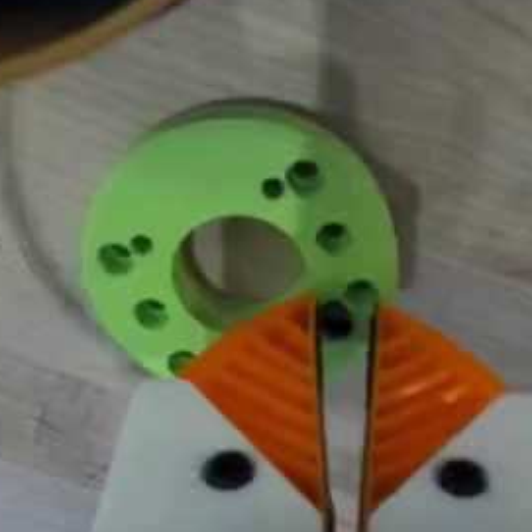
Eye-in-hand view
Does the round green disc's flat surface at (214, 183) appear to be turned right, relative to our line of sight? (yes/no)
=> no
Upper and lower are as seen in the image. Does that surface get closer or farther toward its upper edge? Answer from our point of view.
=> closer
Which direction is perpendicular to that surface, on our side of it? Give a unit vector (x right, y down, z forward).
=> x=-0.09, y=0.42, z=-0.90
